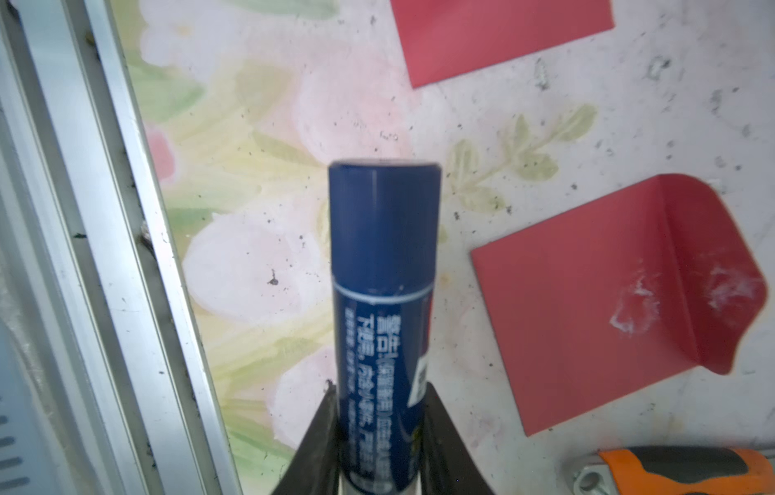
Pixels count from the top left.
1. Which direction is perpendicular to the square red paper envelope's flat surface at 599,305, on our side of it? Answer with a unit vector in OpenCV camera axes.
x=0.08, y=0.12, z=-0.99
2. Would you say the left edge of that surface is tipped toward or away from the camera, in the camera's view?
toward
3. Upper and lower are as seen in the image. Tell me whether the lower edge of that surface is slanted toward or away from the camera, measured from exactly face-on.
away
